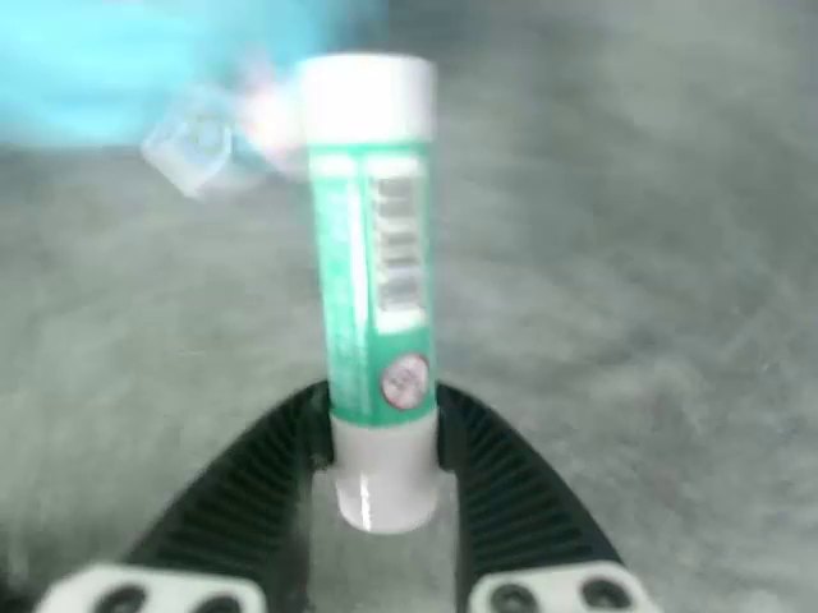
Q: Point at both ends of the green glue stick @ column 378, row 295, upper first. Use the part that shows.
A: column 360, row 53 and column 395, row 532
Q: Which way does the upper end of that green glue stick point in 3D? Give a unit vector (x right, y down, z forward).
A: (-0.05, -0.95, -0.29)
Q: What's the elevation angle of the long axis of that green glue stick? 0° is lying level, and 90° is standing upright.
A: 6°
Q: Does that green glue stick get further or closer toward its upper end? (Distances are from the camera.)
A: closer
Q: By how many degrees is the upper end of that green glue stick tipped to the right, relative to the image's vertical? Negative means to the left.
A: -4
